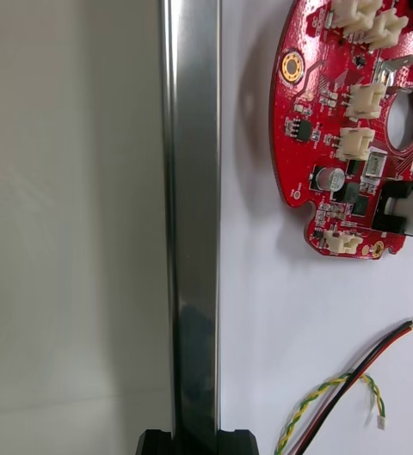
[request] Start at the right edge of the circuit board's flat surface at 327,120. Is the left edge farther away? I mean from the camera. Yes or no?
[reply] no
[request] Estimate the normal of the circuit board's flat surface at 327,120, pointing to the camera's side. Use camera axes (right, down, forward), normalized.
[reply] x=0.32, y=0.22, z=-0.92
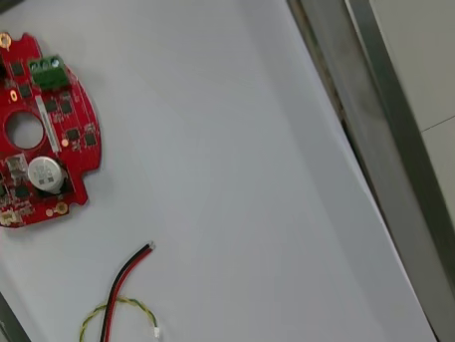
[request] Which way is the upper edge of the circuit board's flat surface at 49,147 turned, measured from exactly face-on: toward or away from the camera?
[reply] away
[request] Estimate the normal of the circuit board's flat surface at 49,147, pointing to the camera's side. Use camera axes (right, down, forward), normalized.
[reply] x=0.14, y=-0.19, z=-0.97
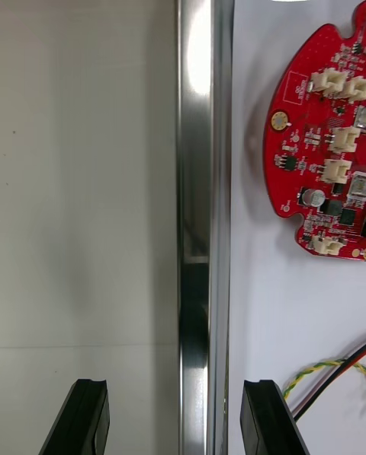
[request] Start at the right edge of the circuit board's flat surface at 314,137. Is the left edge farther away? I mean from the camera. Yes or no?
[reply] no
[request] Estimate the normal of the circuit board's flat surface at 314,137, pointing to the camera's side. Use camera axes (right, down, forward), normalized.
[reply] x=0.21, y=0.21, z=-0.96
